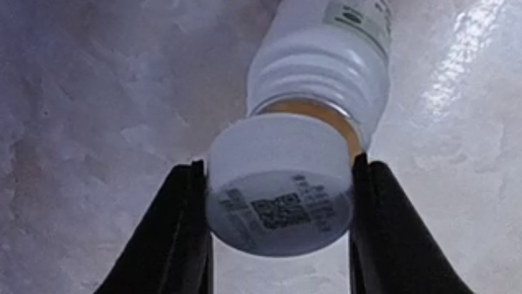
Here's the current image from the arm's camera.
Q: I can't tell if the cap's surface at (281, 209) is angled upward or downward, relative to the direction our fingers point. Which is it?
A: Up.
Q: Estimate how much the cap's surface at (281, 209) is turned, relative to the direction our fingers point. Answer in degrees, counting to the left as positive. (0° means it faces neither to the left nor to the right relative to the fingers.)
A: 2
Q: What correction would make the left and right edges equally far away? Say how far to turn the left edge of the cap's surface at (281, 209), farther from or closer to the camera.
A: Turn it closer to the camera by 1 degree.
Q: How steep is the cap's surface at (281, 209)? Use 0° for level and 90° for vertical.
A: 9 degrees.
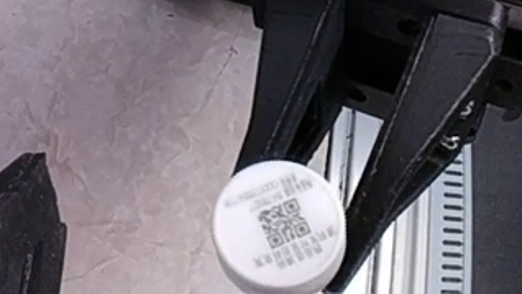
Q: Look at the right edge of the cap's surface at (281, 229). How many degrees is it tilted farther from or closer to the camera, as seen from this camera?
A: Closer by 1 degree.
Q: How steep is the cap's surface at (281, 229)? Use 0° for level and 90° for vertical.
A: 14 degrees.
